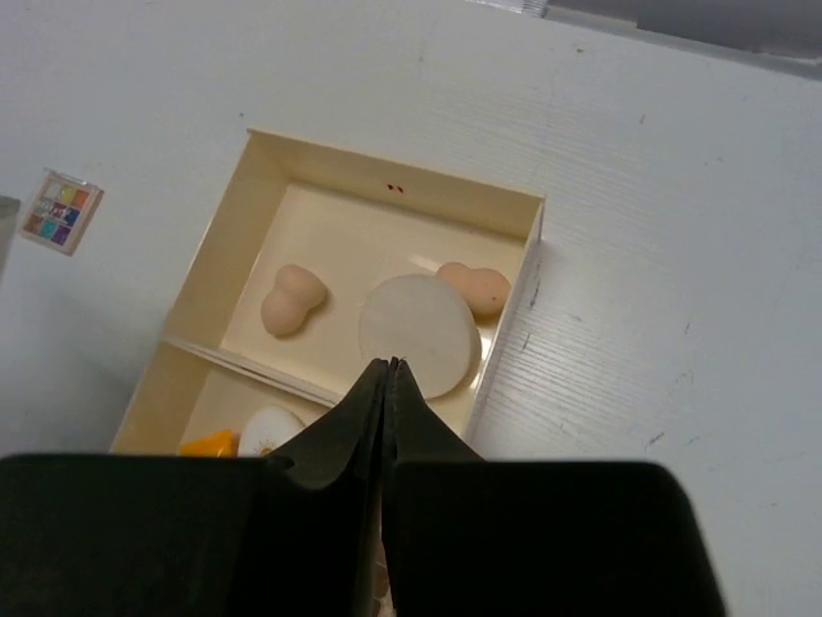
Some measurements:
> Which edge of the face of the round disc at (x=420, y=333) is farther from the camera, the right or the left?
The left edge.
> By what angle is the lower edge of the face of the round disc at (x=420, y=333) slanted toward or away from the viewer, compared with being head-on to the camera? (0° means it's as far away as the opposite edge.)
Away from the viewer by 9 deg.
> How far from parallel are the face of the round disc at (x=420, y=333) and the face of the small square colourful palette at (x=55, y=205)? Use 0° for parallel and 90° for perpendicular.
22 deg.
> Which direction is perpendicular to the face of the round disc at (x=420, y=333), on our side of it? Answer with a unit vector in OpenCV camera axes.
(-0.42, 0.10, -0.90)
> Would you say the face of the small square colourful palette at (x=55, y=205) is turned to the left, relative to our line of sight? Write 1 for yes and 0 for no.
1
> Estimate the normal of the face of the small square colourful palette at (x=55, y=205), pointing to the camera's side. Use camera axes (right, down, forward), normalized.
(-0.24, -0.25, -0.94)
